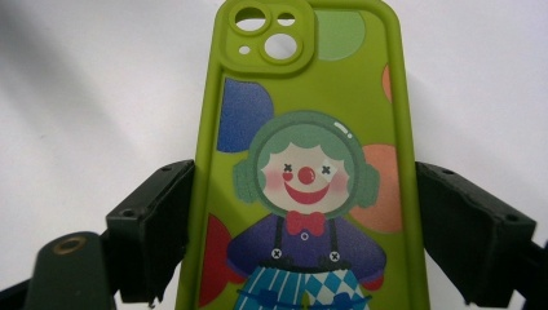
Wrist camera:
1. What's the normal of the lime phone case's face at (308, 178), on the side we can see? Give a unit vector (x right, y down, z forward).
[-0.02, -0.32, -0.95]
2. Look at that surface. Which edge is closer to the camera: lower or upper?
Lower
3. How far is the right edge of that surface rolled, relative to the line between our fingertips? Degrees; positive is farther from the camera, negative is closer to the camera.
-2
